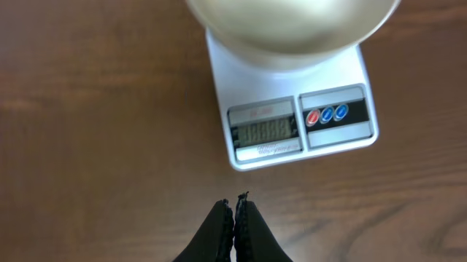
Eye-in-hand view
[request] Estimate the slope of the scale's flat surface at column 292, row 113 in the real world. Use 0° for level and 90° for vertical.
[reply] 6°.
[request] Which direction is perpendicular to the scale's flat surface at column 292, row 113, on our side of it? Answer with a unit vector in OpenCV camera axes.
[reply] (-0.01, -0.06, -1.00)
